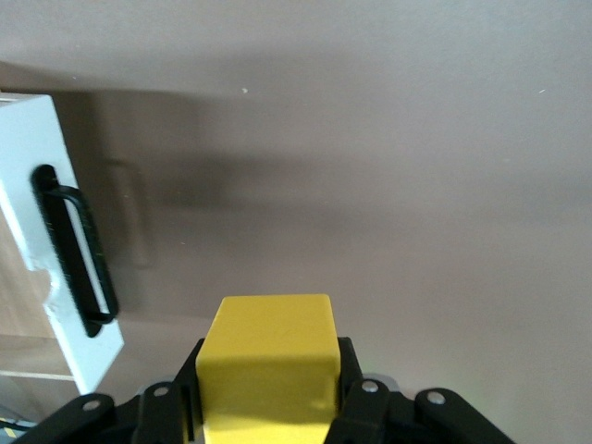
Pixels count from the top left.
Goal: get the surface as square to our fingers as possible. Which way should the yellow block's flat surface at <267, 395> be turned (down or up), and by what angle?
turn it up by 6°
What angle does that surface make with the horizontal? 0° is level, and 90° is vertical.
19°
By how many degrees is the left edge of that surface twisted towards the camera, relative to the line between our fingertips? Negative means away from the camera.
0
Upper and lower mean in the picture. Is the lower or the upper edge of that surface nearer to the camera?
upper
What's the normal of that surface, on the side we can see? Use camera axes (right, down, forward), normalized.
x=0.01, y=0.21, z=-0.98
